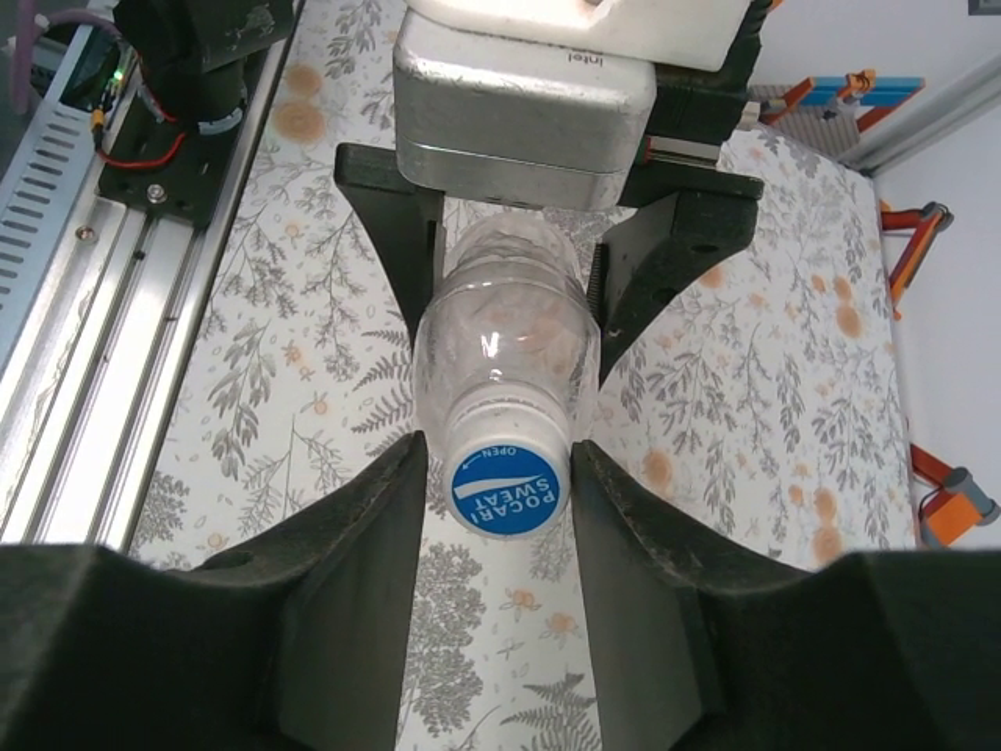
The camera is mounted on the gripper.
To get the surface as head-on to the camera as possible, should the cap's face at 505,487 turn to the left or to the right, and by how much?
turn it 4° right
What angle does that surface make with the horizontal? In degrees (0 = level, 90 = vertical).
52°
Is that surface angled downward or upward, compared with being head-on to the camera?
down
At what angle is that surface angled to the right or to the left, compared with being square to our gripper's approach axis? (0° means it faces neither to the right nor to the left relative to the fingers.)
4° left
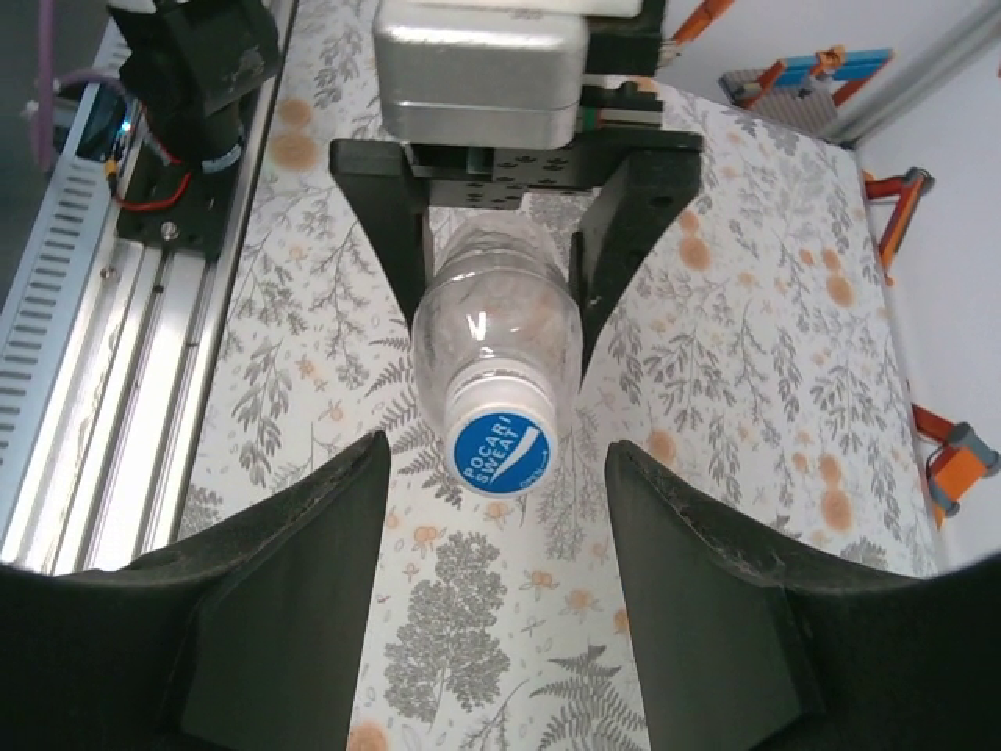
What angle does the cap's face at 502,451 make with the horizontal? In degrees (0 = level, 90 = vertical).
50°
